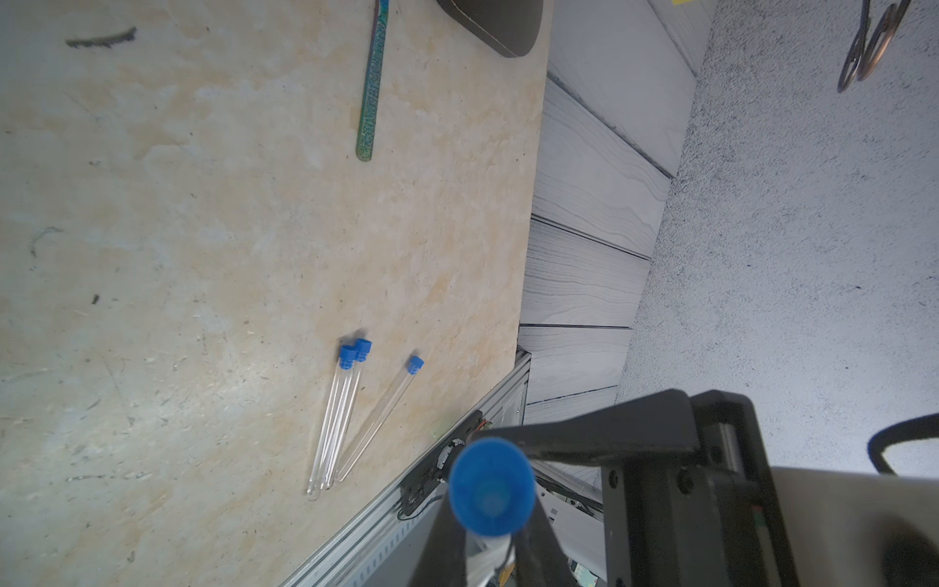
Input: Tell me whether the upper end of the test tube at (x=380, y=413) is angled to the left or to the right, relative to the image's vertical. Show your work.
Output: Ends: upper (x=418, y=356); lower (x=335, y=479)
Result: right
